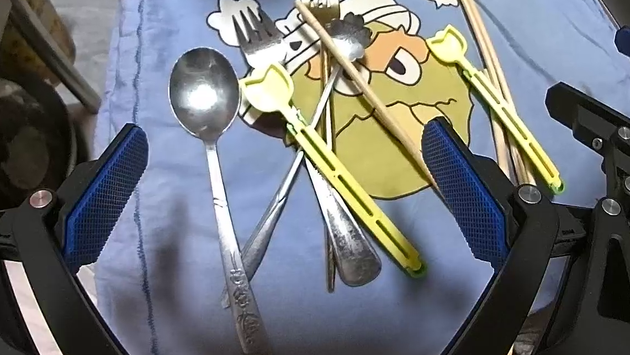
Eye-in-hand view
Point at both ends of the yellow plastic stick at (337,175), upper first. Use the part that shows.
(254,70) and (422,274)
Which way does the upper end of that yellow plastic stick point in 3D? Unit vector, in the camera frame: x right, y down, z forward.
[-0.61, -0.79, 0.02]
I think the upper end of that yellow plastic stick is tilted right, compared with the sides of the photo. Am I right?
No
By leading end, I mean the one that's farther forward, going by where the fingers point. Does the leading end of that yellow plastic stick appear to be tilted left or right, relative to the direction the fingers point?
Left
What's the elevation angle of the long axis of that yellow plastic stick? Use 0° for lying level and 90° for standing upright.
5°
